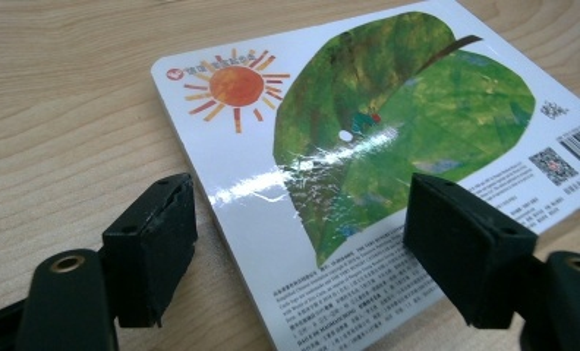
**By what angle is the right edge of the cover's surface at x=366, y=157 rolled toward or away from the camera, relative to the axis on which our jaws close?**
7 deg away

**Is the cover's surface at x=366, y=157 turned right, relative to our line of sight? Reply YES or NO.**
YES

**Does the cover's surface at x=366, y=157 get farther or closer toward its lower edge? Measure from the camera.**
closer

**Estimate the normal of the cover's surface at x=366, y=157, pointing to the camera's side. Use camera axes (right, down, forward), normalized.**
(0.18, -0.46, -0.87)

